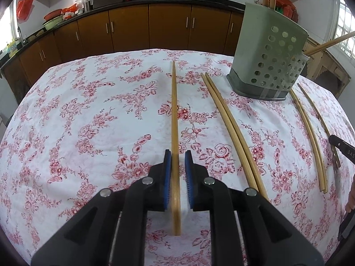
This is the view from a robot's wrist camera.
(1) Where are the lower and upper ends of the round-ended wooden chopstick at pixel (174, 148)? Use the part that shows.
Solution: (176, 235) and (174, 60)
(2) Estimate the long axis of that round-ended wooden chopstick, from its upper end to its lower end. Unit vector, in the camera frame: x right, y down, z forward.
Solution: x=0.02, y=0.82, z=-0.58
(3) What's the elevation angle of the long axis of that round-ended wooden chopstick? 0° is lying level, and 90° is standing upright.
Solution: 2°
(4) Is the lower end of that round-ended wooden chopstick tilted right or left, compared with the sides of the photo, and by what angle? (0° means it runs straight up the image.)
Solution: right by 1°
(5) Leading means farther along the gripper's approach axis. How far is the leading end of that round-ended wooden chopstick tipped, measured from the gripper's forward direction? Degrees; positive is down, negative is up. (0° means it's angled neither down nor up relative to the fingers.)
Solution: -35
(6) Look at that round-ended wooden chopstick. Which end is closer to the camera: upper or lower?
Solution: lower
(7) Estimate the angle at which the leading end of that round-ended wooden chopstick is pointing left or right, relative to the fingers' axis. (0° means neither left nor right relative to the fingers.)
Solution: left by 1°
